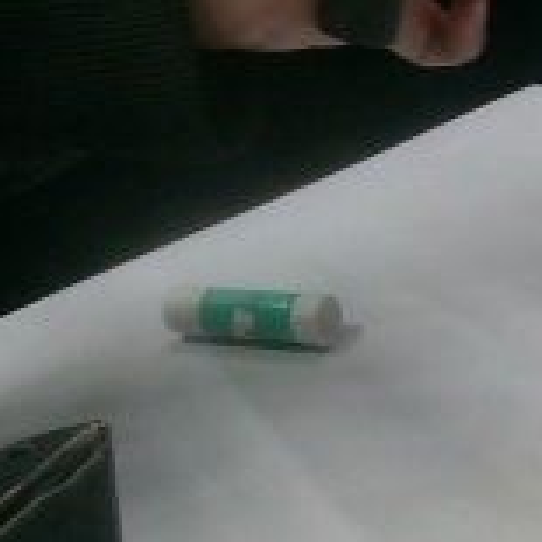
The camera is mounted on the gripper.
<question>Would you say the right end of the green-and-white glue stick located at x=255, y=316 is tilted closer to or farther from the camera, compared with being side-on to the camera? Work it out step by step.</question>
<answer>Ends: right x=341, y=323; left x=165, y=308
Axis, left to right (right, down, forward): x=0.82, y=0.04, z=-0.58
Result: closer to the camera</answer>
